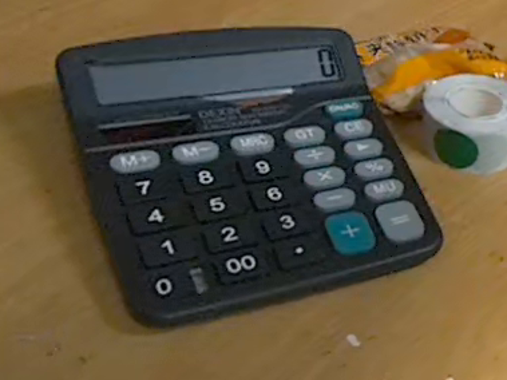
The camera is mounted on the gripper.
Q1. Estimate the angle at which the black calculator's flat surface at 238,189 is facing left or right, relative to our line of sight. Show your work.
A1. Normal (right, down, forward): x=-0.02, y=-0.65, z=-0.76
Result: left by 2 degrees

